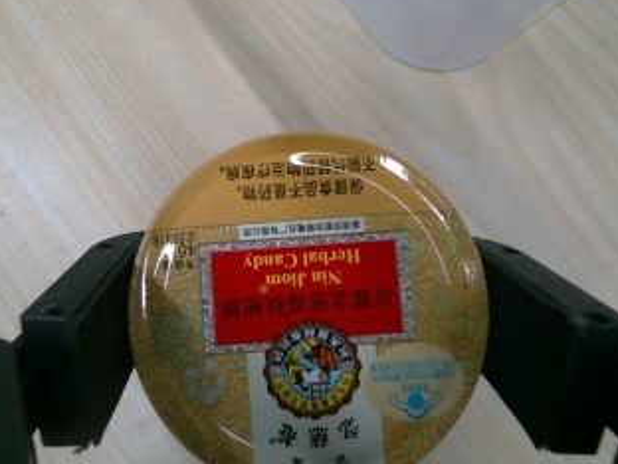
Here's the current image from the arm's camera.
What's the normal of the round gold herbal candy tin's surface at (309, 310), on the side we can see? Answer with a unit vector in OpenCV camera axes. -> [0.11, -0.05, -0.99]
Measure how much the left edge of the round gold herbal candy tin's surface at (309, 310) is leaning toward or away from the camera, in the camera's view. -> 7° toward
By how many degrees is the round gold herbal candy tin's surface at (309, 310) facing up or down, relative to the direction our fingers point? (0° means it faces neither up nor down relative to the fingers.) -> 21° up
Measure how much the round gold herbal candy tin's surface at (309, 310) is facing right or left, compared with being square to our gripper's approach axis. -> 1° left
